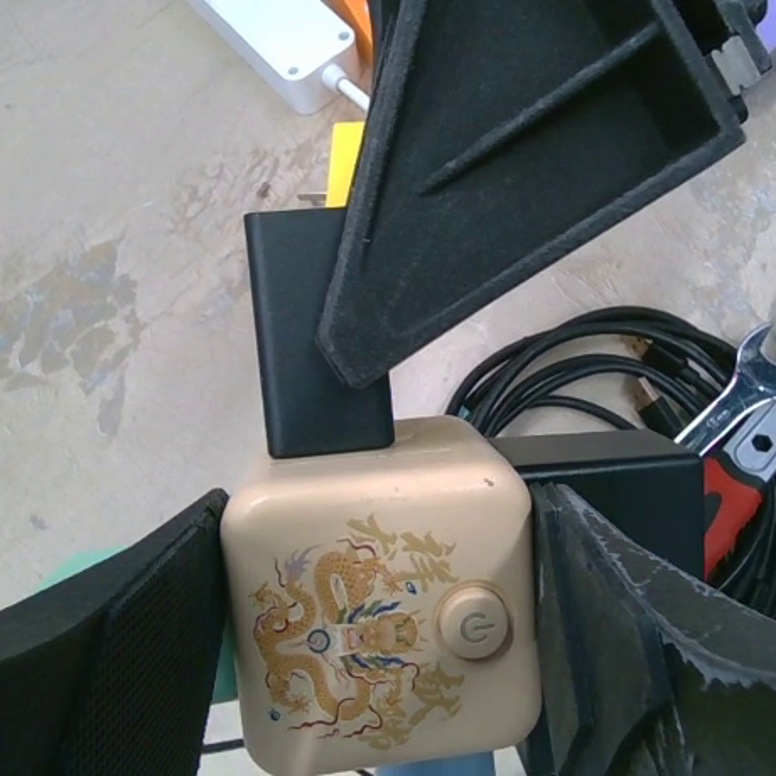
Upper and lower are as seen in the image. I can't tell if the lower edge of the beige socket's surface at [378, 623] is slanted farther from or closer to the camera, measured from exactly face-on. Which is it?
Farther from the camera

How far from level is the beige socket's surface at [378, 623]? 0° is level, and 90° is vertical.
28 deg

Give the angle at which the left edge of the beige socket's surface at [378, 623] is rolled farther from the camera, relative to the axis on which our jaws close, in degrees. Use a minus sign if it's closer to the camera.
-5

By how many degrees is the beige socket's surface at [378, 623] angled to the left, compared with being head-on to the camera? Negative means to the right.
-2

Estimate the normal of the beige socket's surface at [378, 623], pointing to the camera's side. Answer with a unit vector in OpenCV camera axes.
[0.04, 0.11, -0.99]

